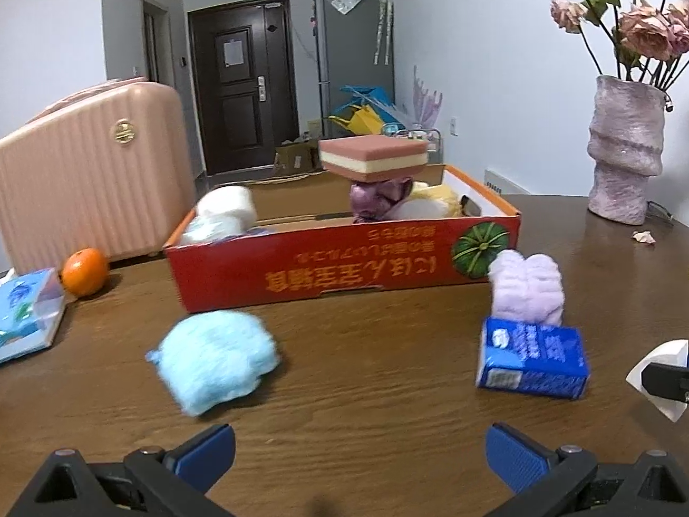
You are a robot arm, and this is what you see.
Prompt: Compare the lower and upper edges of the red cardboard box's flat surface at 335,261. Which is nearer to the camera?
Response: upper

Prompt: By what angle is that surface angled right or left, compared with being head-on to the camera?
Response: 5 degrees right

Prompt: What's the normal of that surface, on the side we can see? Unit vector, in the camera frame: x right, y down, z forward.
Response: (0.09, 0.46, -0.88)

